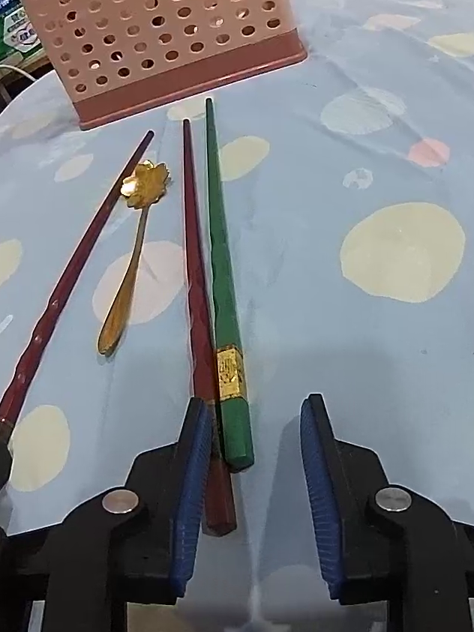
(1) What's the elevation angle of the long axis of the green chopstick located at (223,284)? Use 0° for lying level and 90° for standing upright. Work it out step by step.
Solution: Ends: upper (208,97); lower (241,470)
Axis, lower to upper (right, down, forward): [-0.08, -0.74, 0.67]
Up: [-0.32, -0.60, -0.74]
Result: 1°
